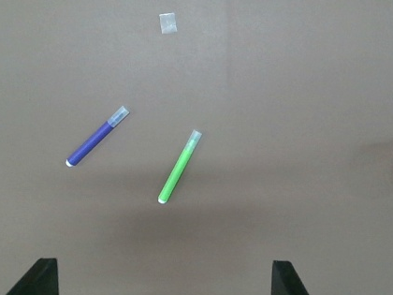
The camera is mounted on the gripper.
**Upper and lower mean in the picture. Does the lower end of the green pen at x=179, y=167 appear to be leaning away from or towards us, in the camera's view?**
Away

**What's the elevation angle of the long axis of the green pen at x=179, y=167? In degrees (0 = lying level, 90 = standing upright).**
1°

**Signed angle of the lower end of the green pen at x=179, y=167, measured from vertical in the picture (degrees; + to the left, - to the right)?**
27

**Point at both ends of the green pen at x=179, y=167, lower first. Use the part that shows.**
x=161, y=203 and x=197, y=131

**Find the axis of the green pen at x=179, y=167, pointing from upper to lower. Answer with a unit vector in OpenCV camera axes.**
[-0.46, 0.88, 0.11]

